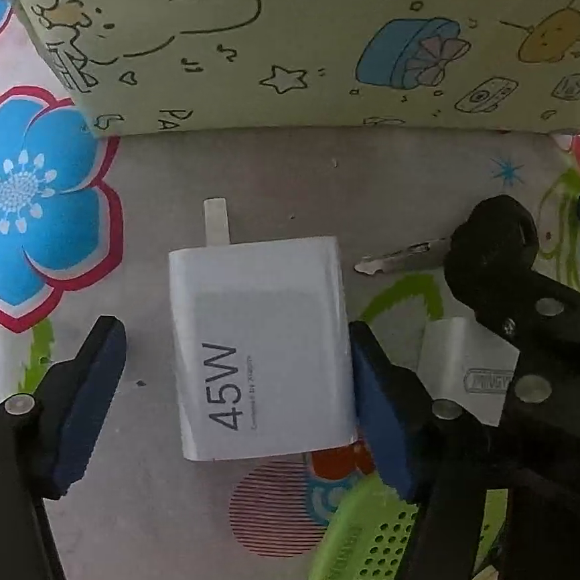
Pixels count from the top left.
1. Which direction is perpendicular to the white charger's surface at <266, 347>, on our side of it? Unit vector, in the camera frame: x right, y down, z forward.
x=0.12, y=-0.10, z=-0.99
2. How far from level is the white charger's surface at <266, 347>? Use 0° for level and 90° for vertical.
1 degree
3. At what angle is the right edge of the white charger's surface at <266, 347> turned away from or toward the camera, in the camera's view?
Away from the camera by 4 degrees
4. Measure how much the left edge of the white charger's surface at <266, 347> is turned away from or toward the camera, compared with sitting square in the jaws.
Away from the camera by 2 degrees
